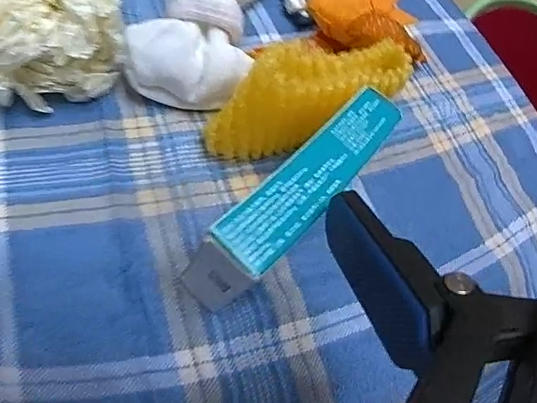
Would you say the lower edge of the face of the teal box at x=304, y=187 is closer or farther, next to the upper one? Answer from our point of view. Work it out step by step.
Normal (right, down, forward): [0.30, -0.43, -0.85]
Result: Closer.
